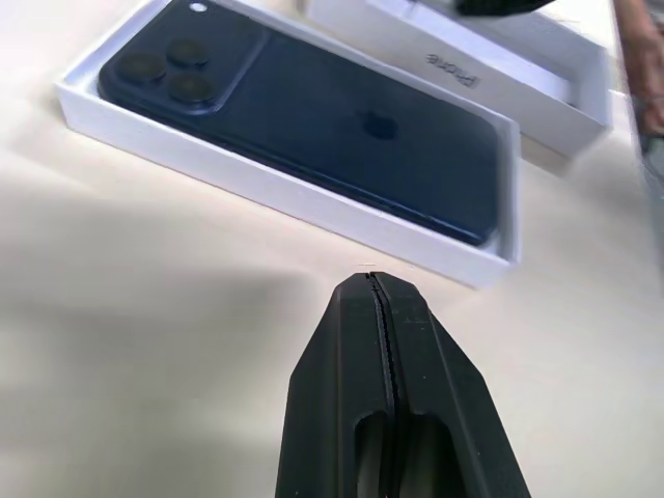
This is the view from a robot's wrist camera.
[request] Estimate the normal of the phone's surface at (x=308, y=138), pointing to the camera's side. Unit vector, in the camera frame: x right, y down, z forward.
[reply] (0.30, -0.49, -0.82)
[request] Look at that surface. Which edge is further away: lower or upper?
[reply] the upper edge
